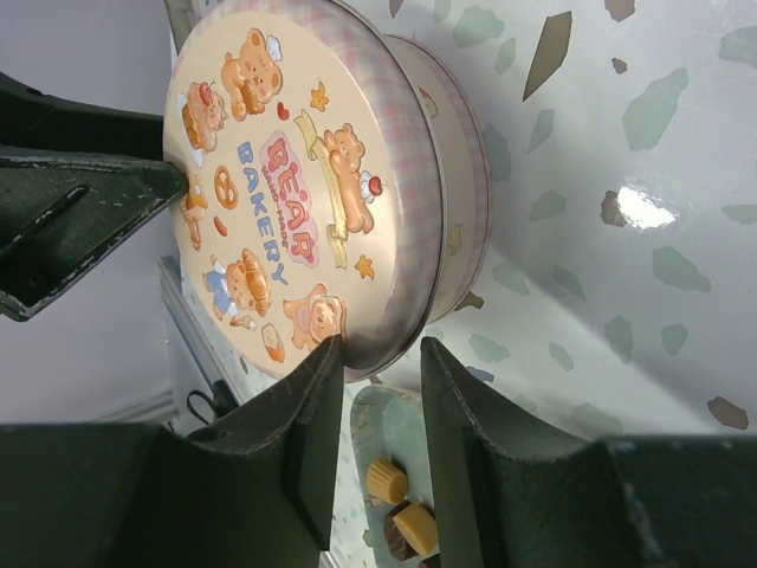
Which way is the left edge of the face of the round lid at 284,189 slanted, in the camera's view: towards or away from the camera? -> away
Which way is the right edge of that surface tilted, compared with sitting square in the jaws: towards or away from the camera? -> towards
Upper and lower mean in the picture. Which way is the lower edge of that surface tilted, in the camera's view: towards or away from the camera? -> away
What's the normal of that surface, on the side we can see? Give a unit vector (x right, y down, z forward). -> (-0.66, 0.25, -0.71)
